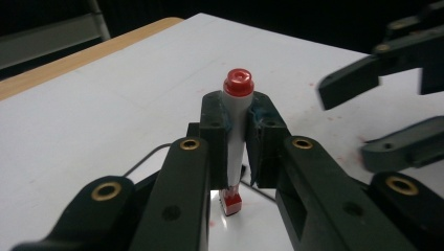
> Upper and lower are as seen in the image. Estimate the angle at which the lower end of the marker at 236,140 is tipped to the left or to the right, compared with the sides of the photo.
4 degrees left
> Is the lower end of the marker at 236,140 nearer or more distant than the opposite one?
more distant
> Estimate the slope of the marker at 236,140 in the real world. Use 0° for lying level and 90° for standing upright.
81 degrees
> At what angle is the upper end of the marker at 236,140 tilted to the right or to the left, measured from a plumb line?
1 degree right
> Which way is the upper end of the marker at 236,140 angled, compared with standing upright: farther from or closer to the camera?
farther
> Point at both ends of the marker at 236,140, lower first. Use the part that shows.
231,215 and 241,69
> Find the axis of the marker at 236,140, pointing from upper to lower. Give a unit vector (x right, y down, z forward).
[-0.02, 0.82, 0.58]
